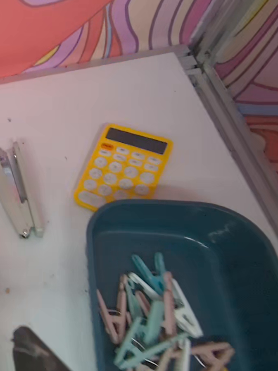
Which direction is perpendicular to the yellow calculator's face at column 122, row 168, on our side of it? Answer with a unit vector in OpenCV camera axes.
x=0.29, y=-0.45, z=-0.84
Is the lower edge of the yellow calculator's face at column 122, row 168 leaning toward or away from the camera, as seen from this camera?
Toward
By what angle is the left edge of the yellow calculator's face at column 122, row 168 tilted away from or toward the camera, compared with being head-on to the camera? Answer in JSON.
{"direction": "toward", "degrees": 17}
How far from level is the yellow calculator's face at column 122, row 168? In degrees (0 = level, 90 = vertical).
3 degrees
